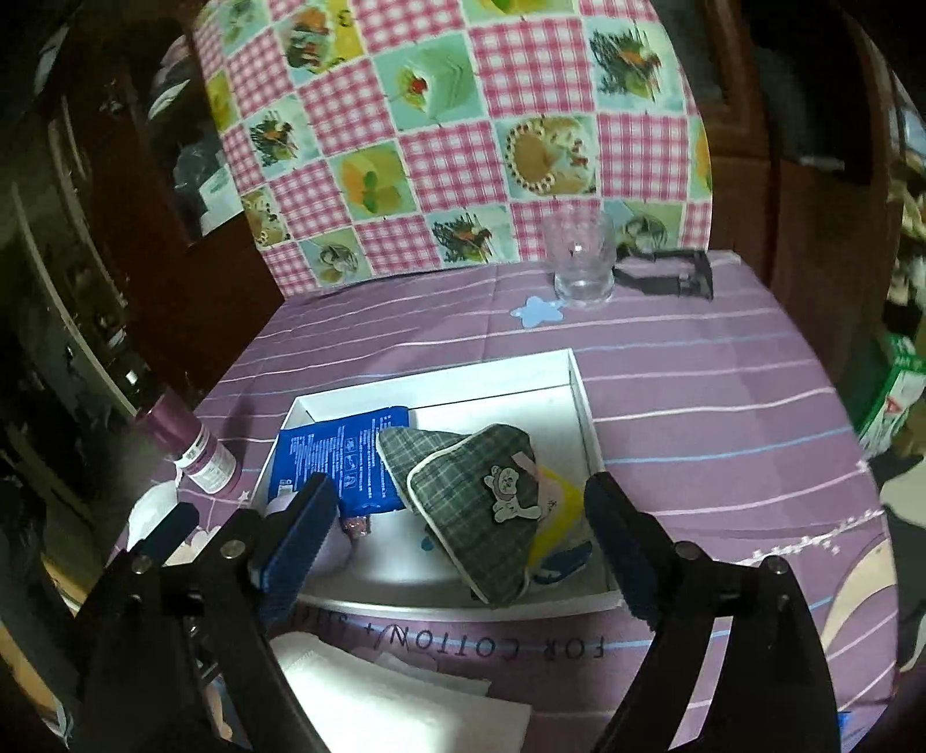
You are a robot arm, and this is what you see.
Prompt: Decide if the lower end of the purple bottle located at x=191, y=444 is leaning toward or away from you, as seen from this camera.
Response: away

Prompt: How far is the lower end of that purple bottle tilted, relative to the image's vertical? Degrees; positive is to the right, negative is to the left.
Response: 39

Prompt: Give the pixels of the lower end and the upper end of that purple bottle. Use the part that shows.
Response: x=230, y=490 and x=155, y=396

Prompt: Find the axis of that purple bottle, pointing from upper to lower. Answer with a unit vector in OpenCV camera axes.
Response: (0.27, 0.79, 0.55)

